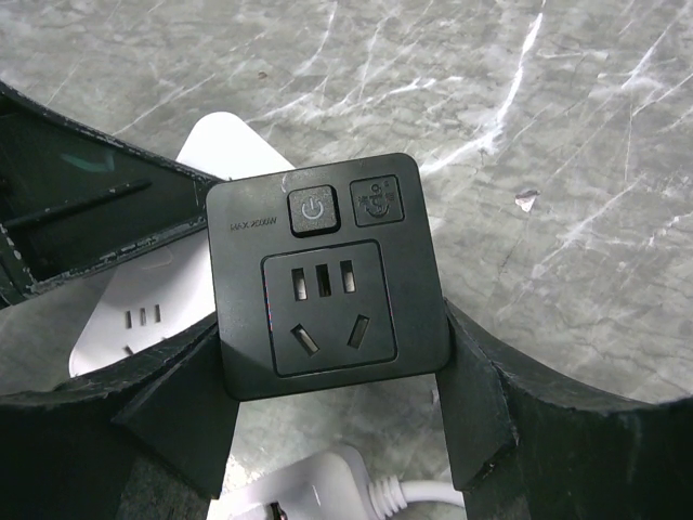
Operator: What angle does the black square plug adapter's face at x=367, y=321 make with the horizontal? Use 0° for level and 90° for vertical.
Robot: 15 deg.
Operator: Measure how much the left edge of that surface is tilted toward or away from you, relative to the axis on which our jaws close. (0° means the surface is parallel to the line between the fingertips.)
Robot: 1 deg toward.
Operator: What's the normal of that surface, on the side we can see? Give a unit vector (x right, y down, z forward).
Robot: (-0.01, -0.13, -0.99)
